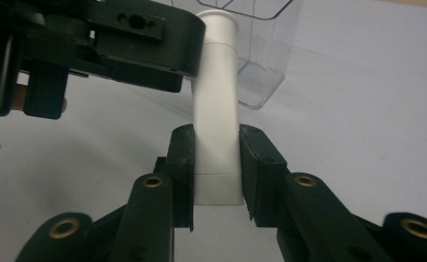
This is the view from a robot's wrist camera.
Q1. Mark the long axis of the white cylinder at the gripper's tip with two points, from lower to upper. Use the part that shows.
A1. [215, 205] and [218, 10]

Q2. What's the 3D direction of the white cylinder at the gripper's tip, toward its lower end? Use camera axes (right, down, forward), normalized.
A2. x=-0.02, y=0.98, z=-0.18

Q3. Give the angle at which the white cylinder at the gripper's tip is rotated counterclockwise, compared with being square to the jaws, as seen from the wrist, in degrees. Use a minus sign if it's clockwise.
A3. -2

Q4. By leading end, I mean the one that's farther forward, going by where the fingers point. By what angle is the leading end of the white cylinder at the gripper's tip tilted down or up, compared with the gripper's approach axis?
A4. 62° up

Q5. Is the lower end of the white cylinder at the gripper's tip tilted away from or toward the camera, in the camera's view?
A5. toward the camera

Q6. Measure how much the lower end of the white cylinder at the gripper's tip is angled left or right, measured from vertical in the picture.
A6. 1° left

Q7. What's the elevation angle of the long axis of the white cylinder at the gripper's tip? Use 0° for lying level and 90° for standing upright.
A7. 26°

